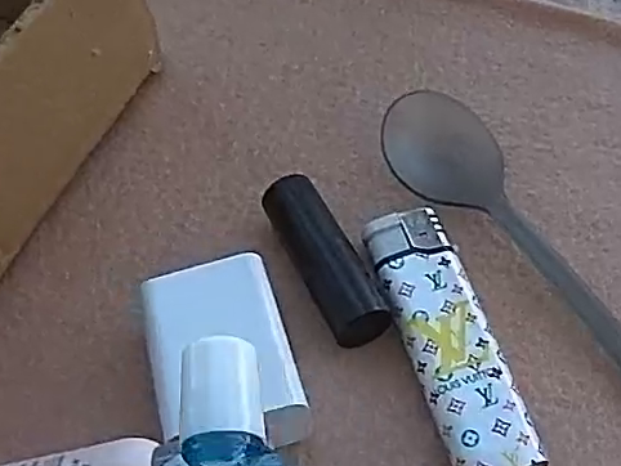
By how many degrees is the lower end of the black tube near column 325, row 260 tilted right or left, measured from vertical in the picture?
Right by 29°.
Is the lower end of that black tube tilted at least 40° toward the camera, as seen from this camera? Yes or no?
No.
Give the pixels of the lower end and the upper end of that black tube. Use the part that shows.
column 370, row 343 and column 279, row 177
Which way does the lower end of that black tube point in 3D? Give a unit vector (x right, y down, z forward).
[0.41, 0.74, -0.54]
